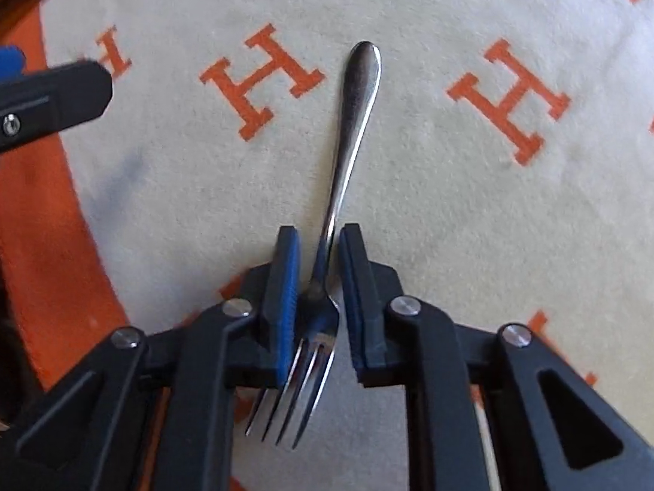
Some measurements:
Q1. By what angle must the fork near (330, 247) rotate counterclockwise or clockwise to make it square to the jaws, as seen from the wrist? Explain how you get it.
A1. Ends: upper (362, 40); lower (291, 448)
Axis, lower to upper (right, down, forward): x=0.17, y=-0.98, z=0.13
Fingers: x=-0.02, y=-0.52, z=0.86
Result: turn it CCW by 13°

